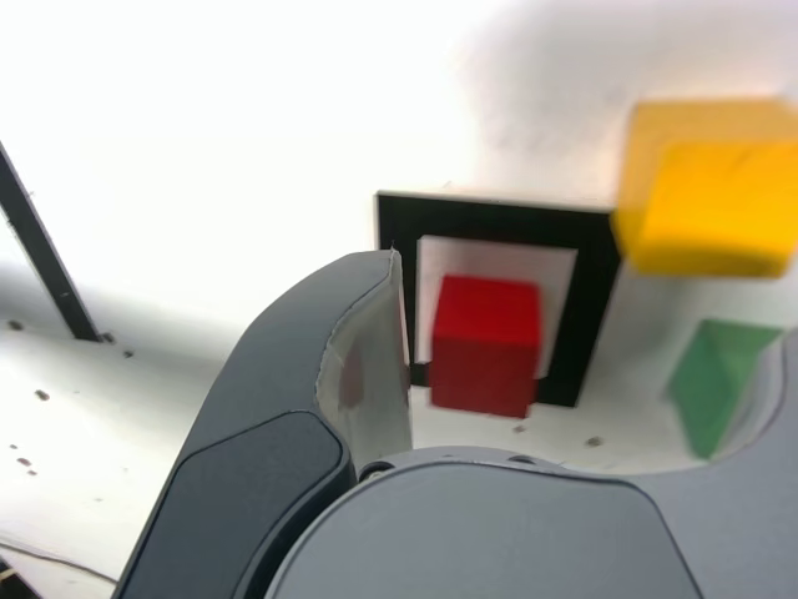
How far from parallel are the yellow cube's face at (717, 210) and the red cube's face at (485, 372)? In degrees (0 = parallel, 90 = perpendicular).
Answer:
3 deg
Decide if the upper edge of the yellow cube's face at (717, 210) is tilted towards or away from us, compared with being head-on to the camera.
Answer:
Towards
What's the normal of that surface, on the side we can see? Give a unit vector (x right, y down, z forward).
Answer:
(-0.22, 0.57, -0.79)
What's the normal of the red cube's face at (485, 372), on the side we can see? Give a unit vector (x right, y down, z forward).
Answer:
(-0.18, 0.60, -0.78)
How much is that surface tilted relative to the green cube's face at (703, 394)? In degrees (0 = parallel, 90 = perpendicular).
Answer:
88 deg
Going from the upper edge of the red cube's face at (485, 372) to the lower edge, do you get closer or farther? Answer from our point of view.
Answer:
Farther
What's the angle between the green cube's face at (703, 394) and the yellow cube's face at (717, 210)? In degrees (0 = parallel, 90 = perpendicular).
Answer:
86 deg
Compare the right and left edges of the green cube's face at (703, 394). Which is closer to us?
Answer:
Right
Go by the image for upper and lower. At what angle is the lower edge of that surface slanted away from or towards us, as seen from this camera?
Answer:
Towards by 3 deg
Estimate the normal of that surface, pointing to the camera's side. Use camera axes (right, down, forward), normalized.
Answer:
(-0.99, -0.04, 0.16)
